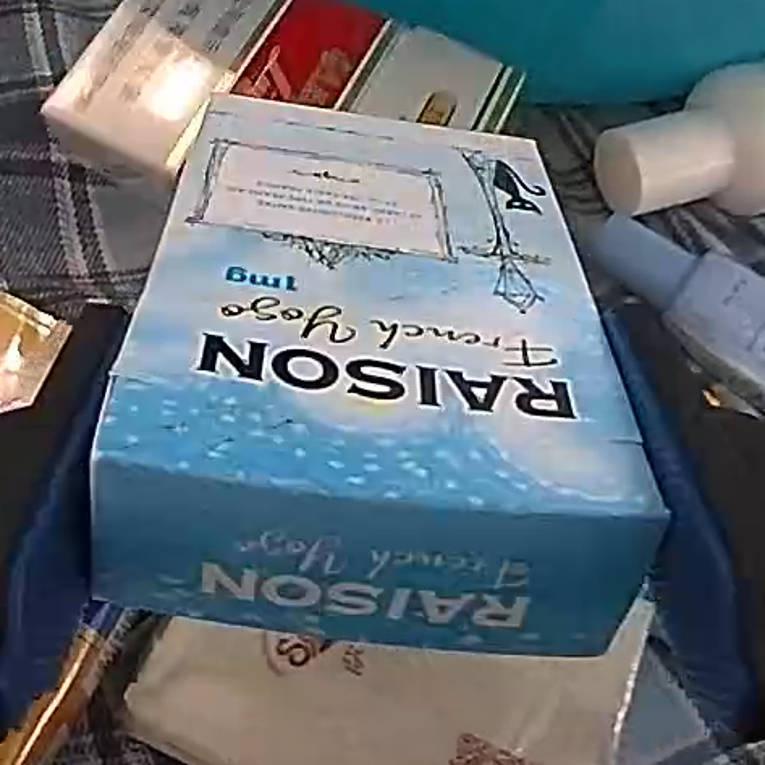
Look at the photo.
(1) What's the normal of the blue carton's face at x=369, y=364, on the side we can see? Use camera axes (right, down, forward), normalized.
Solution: (0.17, -0.76, -0.62)
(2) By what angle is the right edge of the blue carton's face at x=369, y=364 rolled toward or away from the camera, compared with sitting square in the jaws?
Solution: 9 deg away.
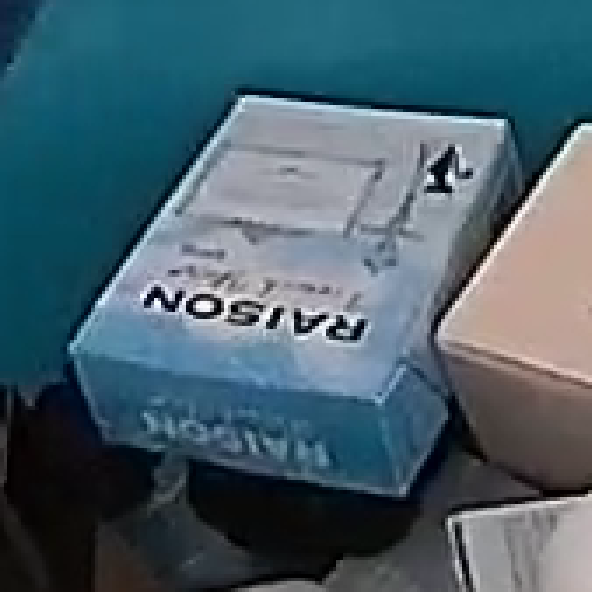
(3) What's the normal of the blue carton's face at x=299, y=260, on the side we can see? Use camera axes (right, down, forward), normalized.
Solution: (-0.17, -0.77, -0.62)
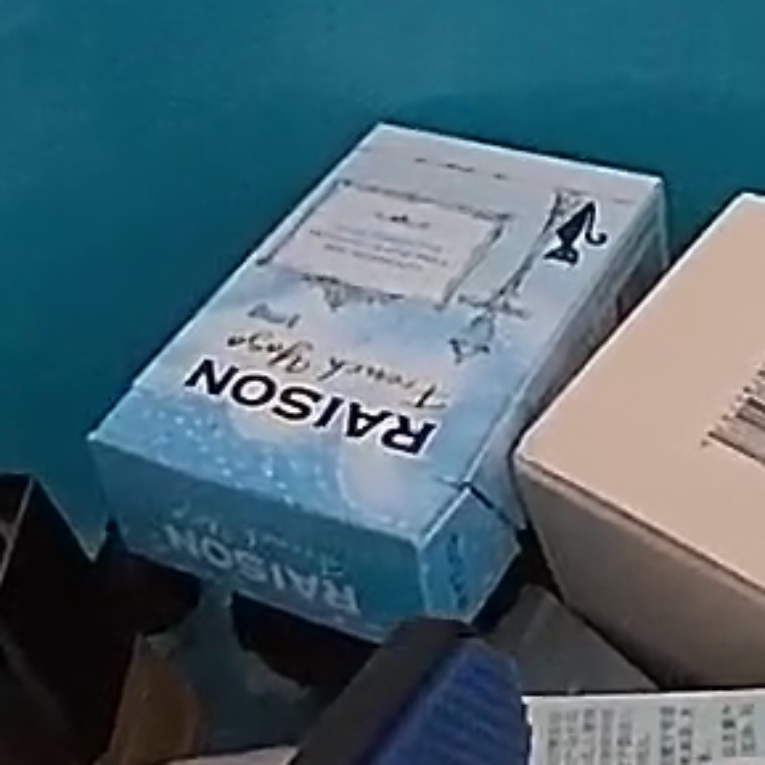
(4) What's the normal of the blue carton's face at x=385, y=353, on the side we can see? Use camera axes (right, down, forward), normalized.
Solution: (-0.14, -0.75, -0.65)
